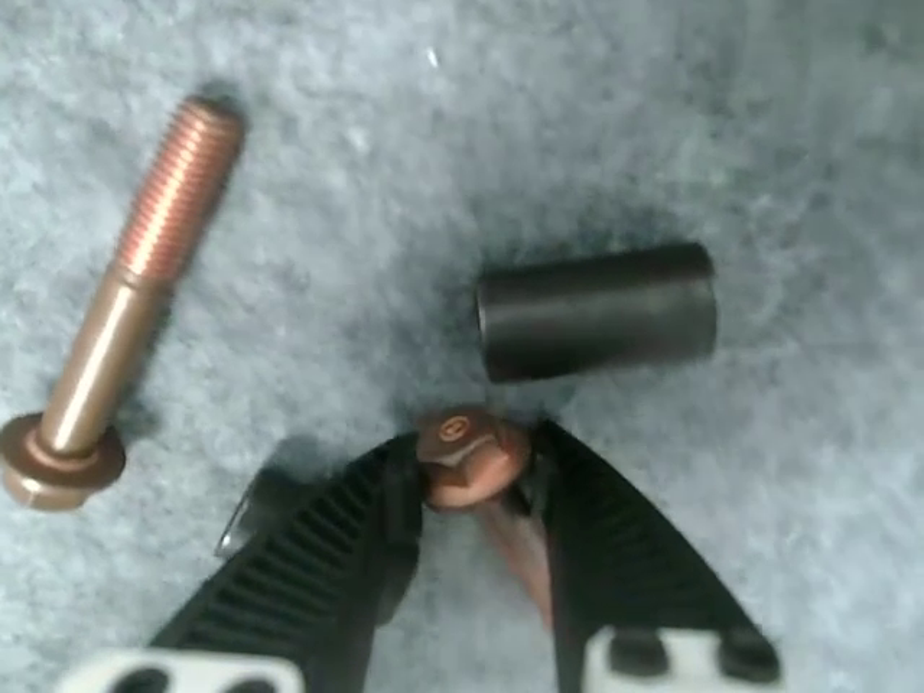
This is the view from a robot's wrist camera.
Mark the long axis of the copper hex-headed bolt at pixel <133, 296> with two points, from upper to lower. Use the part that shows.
<220, 99> and <39, 509>

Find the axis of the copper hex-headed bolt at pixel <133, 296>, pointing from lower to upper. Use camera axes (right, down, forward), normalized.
(0.52, -0.79, -0.32)

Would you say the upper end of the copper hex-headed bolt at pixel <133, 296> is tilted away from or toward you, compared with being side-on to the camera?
Toward me

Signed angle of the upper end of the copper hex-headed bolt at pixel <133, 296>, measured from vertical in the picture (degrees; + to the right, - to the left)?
24

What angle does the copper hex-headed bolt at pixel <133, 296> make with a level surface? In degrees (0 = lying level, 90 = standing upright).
4°

